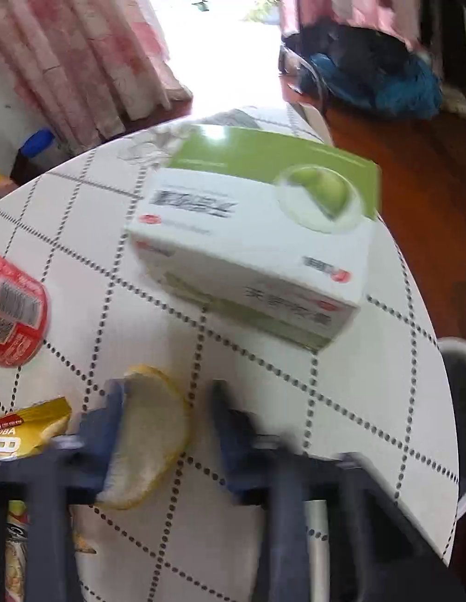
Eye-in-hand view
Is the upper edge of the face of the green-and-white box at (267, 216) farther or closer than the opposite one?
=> Farther.
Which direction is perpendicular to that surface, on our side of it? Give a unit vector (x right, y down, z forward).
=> x=-0.07, y=-0.34, z=-0.94
